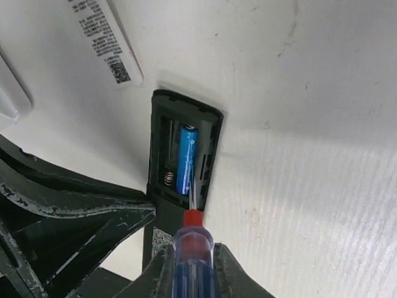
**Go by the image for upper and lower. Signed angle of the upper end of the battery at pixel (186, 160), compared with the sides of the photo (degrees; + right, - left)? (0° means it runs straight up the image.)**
5

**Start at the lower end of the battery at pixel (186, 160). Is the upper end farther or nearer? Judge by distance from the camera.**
nearer

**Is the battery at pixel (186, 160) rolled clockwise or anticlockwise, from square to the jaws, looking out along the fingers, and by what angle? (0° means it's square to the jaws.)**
clockwise by 6°

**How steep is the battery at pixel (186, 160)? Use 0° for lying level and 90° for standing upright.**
2°

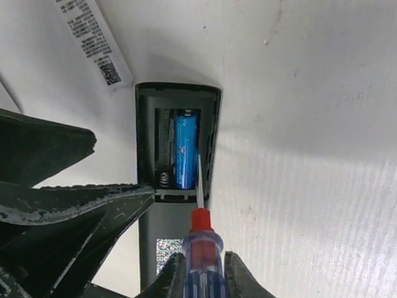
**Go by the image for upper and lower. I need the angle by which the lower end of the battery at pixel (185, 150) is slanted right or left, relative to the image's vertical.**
left by 1°

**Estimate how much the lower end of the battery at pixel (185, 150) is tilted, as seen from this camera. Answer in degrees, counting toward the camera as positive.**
-24

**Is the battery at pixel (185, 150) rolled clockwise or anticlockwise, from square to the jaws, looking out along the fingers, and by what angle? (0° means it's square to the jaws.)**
clockwise by 3°

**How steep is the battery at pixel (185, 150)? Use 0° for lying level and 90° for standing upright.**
5°

